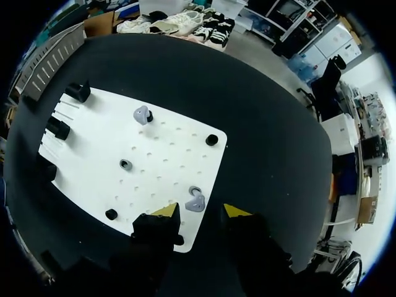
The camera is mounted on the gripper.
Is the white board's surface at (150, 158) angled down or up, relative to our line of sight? Up.
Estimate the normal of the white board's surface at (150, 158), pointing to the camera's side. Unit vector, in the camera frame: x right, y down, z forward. x=0.20, y=-0.22, z=-0.95
